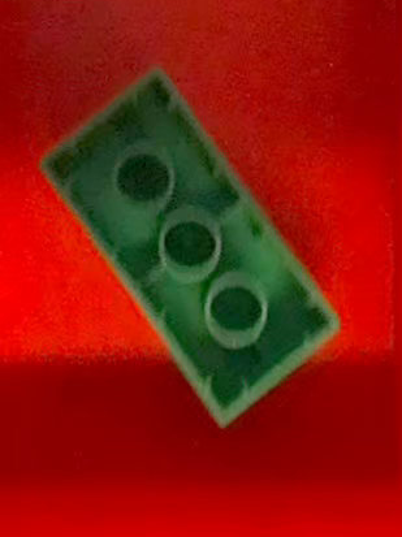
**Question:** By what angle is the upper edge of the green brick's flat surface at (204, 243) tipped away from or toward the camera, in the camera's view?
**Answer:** 0°

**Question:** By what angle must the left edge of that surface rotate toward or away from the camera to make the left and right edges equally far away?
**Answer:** 0°

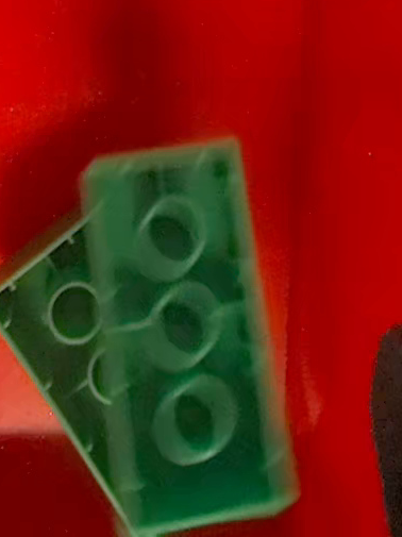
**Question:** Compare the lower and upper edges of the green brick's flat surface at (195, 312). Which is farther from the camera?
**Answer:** Lower

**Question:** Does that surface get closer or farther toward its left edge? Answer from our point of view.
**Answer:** Closer

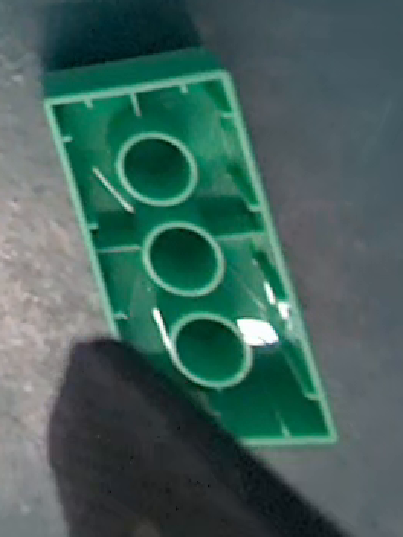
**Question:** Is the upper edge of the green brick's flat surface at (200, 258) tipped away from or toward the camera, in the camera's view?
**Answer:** Toward

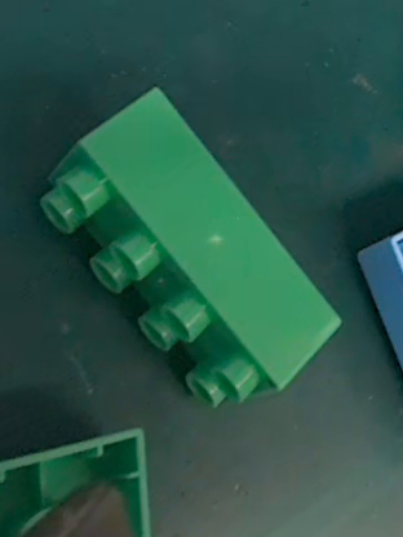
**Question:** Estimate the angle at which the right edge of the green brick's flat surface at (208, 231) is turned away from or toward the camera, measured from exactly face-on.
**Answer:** 20° away

